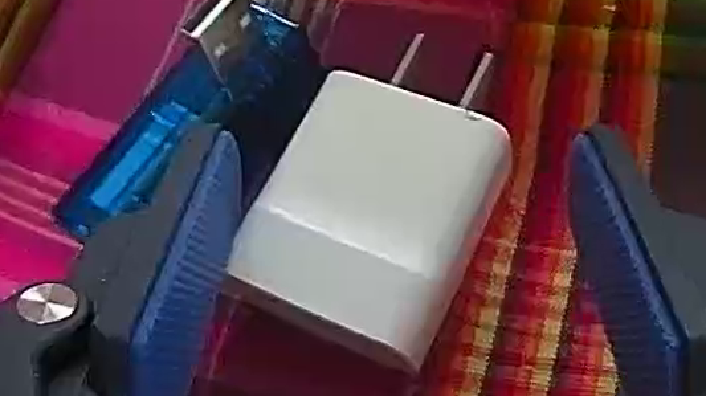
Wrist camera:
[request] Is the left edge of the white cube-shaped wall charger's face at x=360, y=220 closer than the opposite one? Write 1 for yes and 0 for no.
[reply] 0
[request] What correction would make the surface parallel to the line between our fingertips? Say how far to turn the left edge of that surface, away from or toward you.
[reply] Turn it toward me by 7°.
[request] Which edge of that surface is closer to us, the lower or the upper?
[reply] The lower edge.
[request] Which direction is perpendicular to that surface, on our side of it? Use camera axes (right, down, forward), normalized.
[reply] x=-0.17, y=-0.39, z=-0.91
